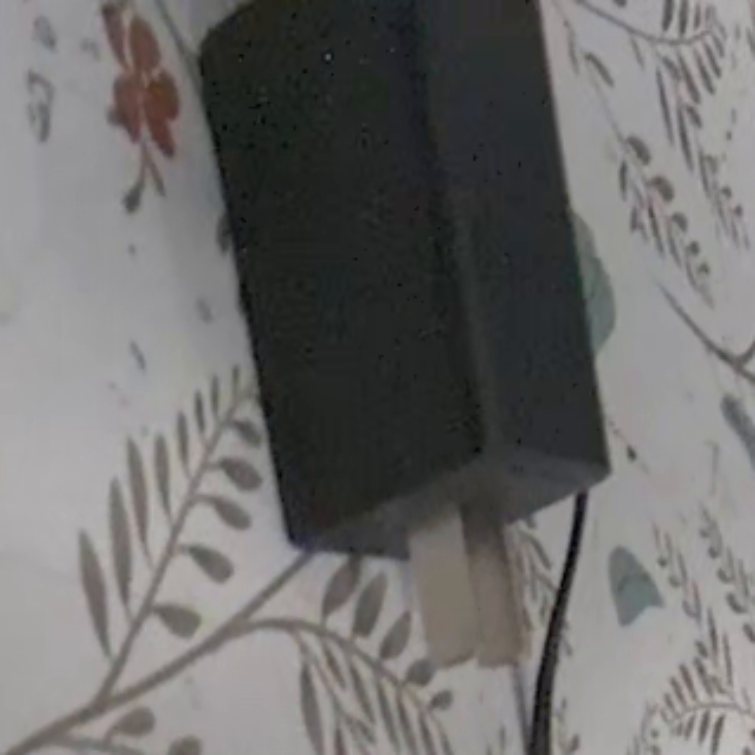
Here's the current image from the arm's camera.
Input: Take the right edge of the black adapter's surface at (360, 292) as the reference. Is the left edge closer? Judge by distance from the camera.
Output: Nope
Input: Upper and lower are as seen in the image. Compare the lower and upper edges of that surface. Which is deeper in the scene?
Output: The upper edge
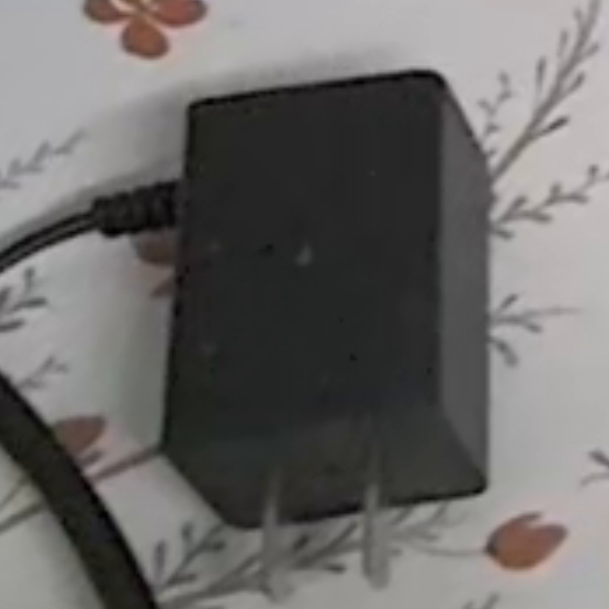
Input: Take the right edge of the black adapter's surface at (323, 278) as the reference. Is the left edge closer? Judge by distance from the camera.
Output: Nope
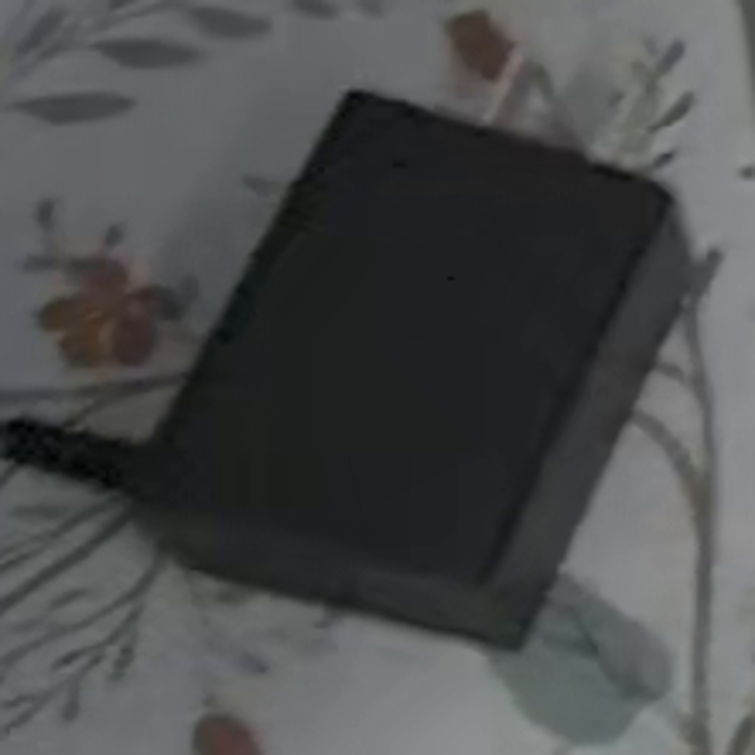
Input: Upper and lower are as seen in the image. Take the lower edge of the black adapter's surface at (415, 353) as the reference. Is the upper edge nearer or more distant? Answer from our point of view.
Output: More distant
